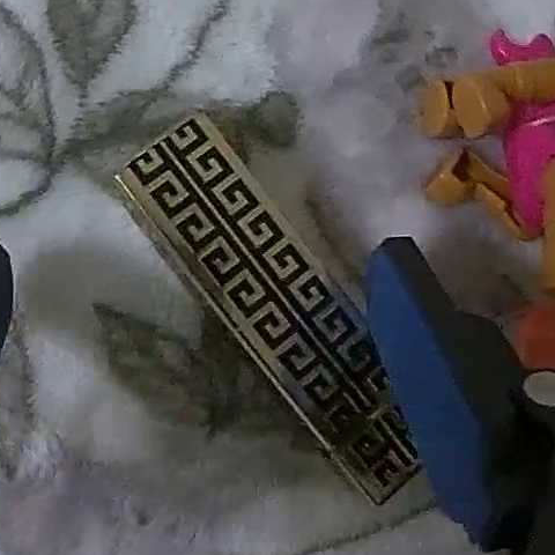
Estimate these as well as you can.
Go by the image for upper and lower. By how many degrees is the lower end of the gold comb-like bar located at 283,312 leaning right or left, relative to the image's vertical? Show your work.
Ends: lower 410,483; upper 159,138
Result: 36 degrees right.

